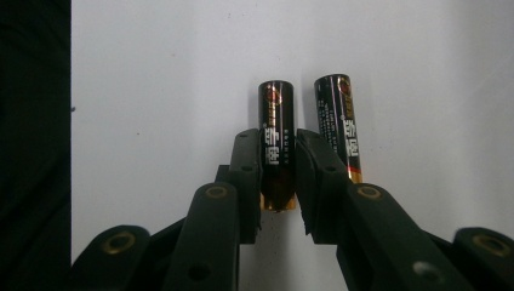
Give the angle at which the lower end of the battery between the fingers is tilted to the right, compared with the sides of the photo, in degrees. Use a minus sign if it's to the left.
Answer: 3
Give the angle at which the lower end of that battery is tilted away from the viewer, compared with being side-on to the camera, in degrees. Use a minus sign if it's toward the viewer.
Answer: -1
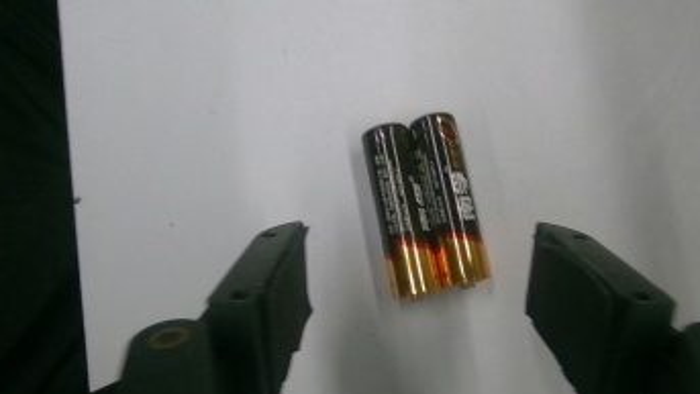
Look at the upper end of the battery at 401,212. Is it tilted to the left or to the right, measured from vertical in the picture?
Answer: Left
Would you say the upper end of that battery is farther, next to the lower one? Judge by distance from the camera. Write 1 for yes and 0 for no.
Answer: 1
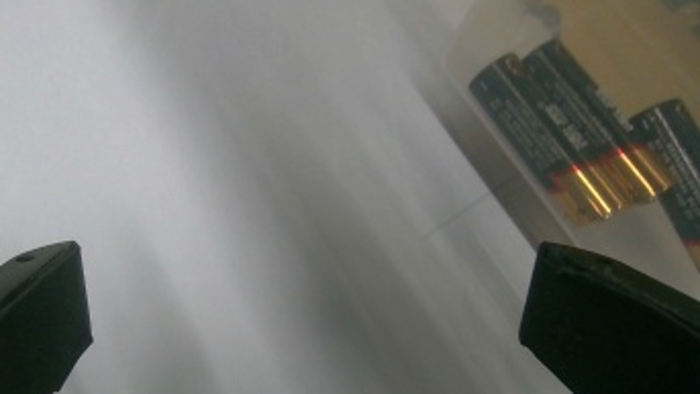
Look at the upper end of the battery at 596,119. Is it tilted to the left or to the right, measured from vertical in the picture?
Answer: Left
